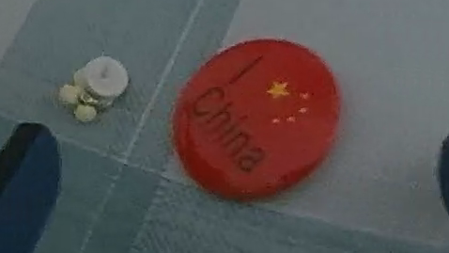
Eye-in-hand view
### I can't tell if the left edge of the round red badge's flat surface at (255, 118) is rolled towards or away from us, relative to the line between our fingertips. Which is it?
away

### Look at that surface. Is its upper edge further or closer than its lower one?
further

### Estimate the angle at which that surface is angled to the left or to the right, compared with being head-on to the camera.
13 degrees left

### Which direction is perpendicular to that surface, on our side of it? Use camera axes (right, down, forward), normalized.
(-0.26, -0.38, -0.89)

